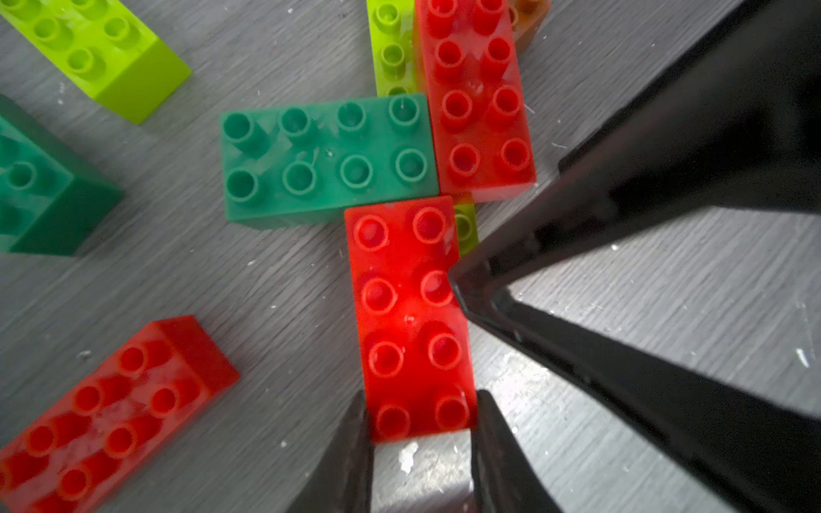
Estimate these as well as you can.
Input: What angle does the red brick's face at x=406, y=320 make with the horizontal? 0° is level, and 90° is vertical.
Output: 0 deg.
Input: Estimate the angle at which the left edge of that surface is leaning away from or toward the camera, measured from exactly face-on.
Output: Toward by 3 deg.
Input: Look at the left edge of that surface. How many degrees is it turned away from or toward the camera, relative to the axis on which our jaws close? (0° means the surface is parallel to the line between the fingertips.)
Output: Toward by 5 deg.
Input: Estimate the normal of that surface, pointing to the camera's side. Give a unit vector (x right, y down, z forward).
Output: [0.06, -0.07, -1.00]
